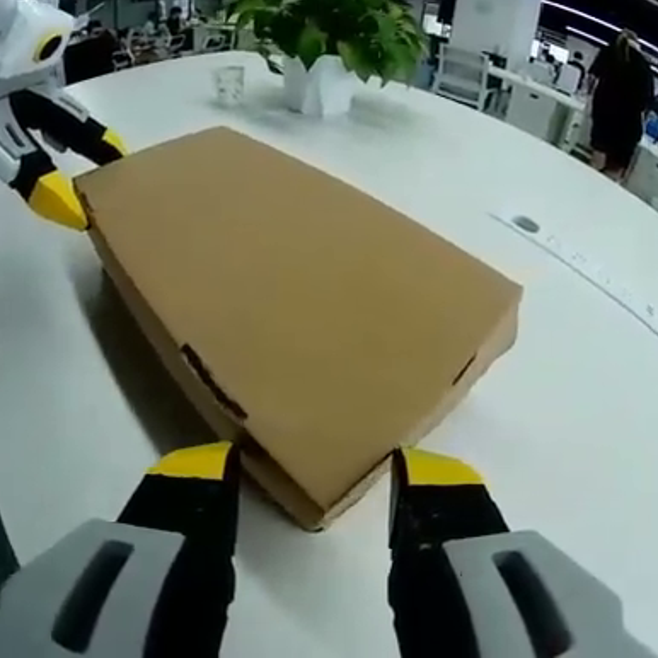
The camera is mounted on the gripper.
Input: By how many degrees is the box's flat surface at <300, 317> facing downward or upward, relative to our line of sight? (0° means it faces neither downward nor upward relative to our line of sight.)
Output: 41 degrees up.
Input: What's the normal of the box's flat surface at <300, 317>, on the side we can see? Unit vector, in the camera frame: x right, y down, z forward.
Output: x=0.07, y=-0.64, z=-0.77
